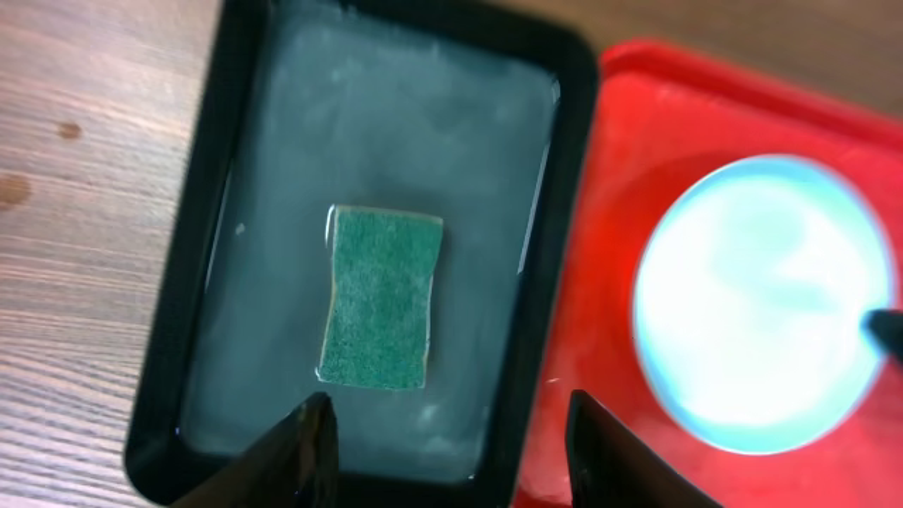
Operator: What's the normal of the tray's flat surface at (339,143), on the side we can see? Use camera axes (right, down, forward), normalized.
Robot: [0.17, 0.02, -0.98]
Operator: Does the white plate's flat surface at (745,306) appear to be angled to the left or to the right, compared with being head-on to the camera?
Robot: right
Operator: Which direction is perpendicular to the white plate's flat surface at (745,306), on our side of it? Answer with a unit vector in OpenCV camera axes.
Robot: [0.15, 0.02, -0.99]
